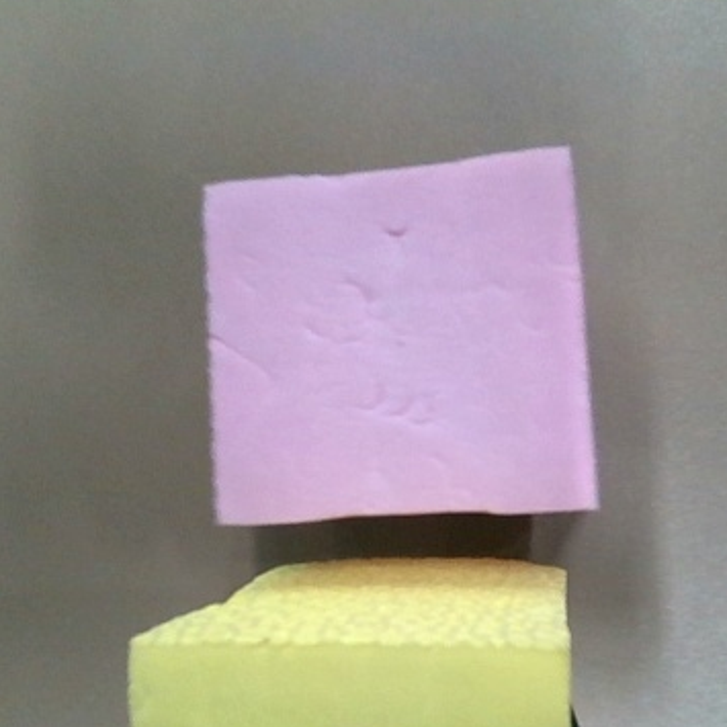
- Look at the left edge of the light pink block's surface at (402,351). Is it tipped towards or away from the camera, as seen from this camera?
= Away.
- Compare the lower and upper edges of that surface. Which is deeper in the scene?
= Upper.
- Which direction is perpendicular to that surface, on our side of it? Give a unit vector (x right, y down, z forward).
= (-0.26, -0.14, -0.96)
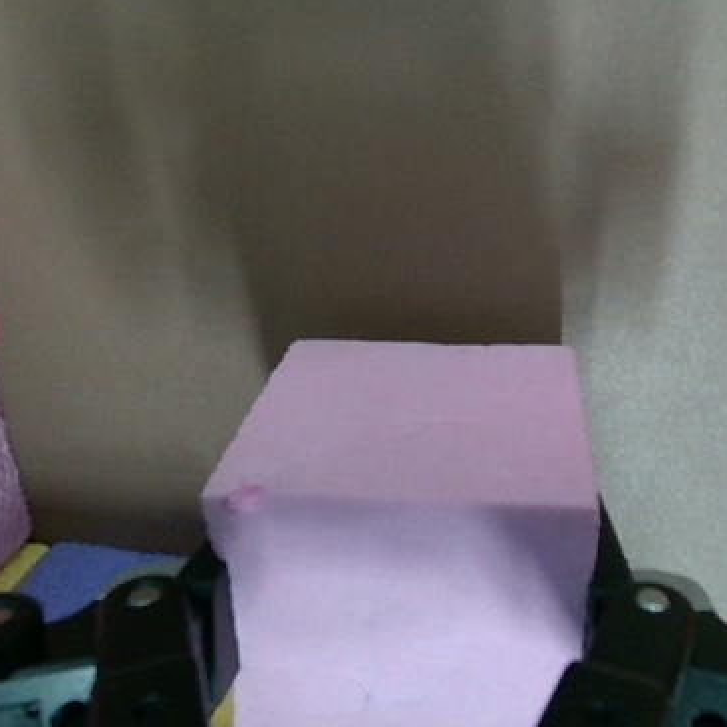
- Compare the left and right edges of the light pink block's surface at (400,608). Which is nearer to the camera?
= Right.
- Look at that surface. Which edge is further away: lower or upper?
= Lower.
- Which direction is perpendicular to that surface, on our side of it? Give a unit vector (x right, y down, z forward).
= (-0.19, 0.39, -0.90)
